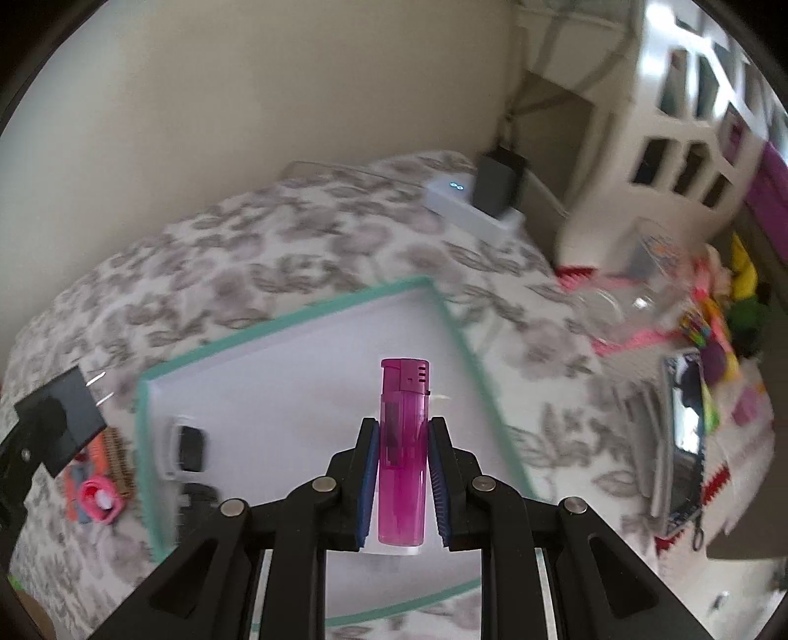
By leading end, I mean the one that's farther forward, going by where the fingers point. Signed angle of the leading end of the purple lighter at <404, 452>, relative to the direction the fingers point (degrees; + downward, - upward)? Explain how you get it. Ends: upper <409, 358>; lower <398, 545>
Axis, lower to upper (right, down, forward): (0.06, -0.96, 0.26)
Fingers: (0.02, -0.17, 0.99)
Result: -65
